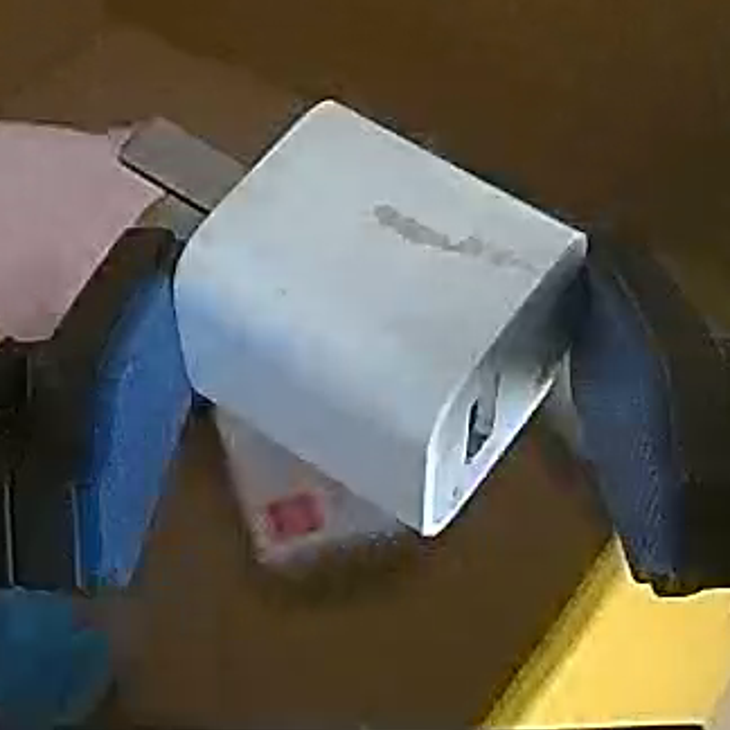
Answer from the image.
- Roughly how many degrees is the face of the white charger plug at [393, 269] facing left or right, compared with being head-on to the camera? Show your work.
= Normal (right, down, forward): (-0.06, -0.55, -0.83)
Result: 4° left
